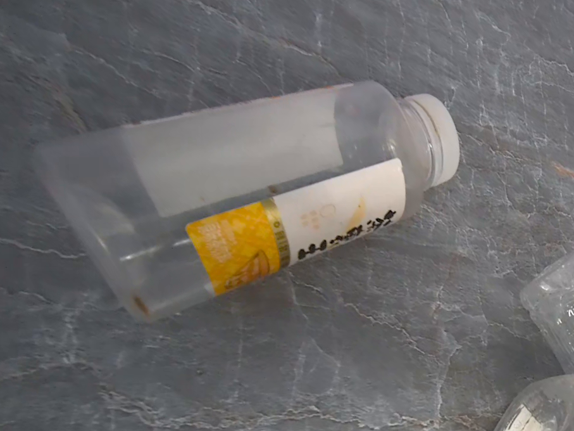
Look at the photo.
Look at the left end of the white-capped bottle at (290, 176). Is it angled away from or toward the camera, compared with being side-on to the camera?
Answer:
Toward.
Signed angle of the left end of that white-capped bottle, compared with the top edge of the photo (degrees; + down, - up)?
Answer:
18
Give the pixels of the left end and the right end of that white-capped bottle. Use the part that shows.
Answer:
(81, 244) and (454, 123)
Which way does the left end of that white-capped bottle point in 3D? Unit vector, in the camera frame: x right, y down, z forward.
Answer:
[-0.88, 0.38, -0.30]
